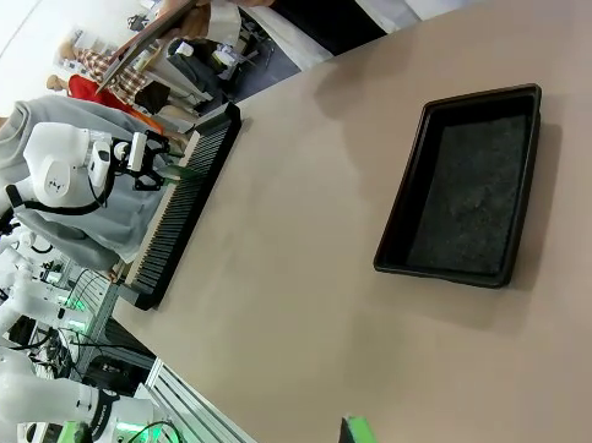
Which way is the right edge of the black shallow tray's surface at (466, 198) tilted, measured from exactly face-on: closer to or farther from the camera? closer
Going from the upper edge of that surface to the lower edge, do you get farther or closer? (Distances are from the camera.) closer
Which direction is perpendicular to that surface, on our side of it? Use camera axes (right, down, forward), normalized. (-0.74, -0.46, -0.50)
